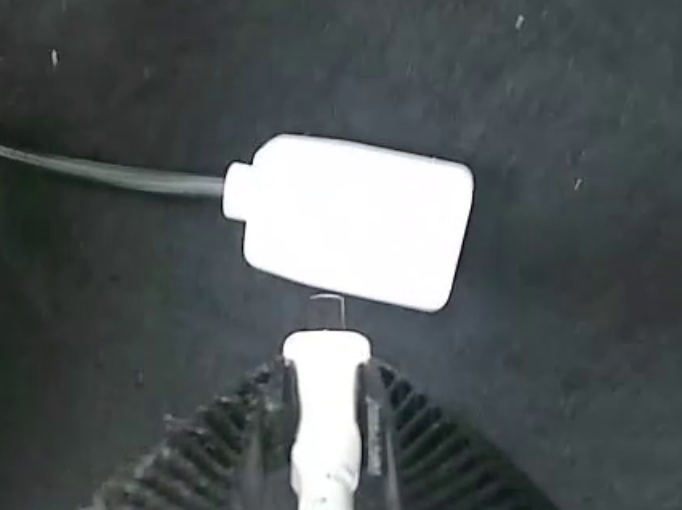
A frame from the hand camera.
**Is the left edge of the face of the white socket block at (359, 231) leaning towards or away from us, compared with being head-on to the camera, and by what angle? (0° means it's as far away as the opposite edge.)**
Away by 7 deg

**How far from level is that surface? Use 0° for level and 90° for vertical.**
5 deg

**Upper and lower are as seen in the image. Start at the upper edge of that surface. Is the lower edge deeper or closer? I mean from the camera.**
Deeper

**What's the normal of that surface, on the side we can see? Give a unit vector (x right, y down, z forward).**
x=-0.14, y=0.32, z=-0.94

